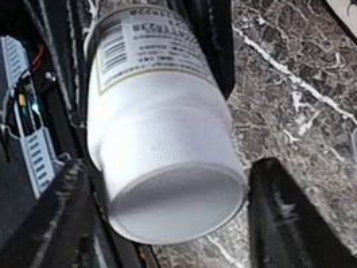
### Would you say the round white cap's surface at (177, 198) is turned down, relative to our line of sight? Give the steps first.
Normal (right, down, forward): (0.17, 0.67, -0.72)
Result: yes

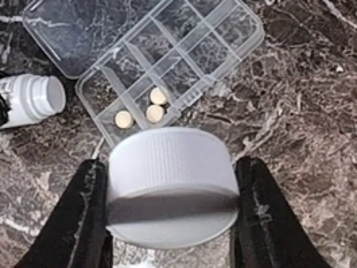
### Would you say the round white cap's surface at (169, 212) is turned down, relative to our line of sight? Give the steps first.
Normal (right, down, forward): (0.11, 0.76, -0.64)
Result: yes

